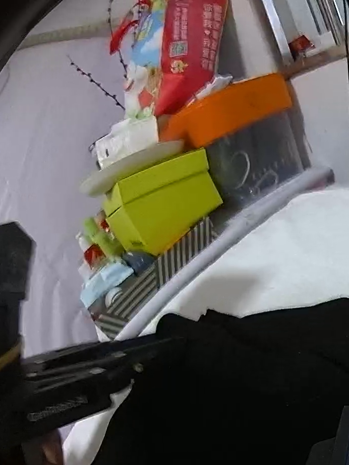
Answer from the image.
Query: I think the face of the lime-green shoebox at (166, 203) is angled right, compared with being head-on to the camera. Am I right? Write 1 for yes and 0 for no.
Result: 1
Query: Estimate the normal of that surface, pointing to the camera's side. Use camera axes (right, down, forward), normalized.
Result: x=0.32, y=0.01, z=-0.95
